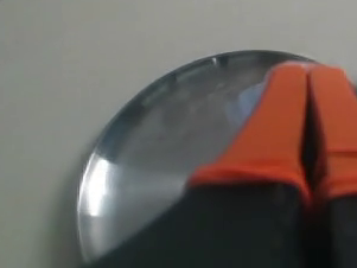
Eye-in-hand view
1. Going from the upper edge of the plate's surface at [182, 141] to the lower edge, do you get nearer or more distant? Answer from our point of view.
Nearer
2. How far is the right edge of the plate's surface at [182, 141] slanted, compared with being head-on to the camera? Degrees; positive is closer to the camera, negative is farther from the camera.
12
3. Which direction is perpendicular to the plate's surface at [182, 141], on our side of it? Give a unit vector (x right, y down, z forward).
(-0.18, -0.56, -0.81)
